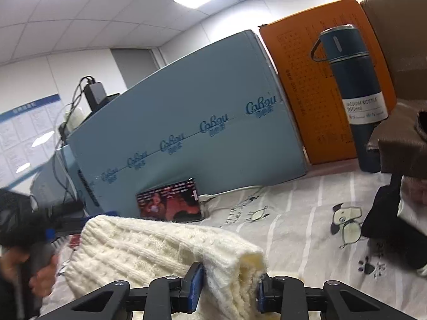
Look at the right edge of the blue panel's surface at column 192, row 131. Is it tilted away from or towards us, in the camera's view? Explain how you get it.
Normal (right, down, forward): x=-0.24, y=0.25, z=-0.94
Result: towards
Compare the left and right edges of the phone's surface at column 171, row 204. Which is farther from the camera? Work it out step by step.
Normal (right, down, forward): x=-0.52, y=-0.02, z=-0.85
Result: left
